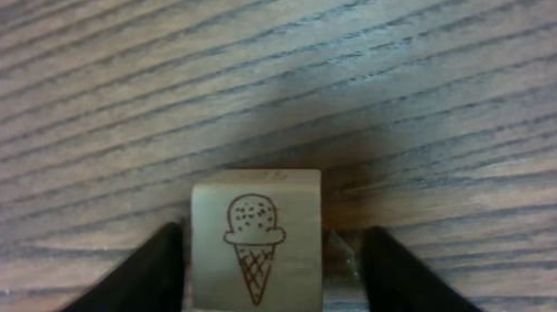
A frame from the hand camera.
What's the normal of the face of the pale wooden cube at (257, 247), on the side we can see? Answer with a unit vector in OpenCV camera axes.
x=-0.05, y=0.04, z=-1.00
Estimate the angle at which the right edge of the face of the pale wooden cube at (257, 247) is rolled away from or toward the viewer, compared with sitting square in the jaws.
Toward by 2°
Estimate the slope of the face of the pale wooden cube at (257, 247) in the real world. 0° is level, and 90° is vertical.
5°
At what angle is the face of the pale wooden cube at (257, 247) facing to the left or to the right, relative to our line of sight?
Left by 6°
